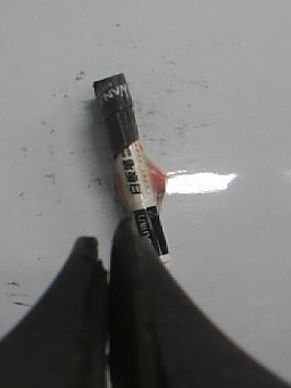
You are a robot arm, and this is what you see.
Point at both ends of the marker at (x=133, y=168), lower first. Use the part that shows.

(x=160, y=261) and (x=107, y=77)

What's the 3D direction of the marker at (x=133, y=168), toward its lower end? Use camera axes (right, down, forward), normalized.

[0.27, 0.96, 0.05]

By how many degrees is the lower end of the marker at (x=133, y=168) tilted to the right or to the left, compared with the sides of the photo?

16 deg right

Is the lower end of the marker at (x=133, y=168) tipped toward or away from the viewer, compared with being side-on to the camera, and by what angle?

0 deg

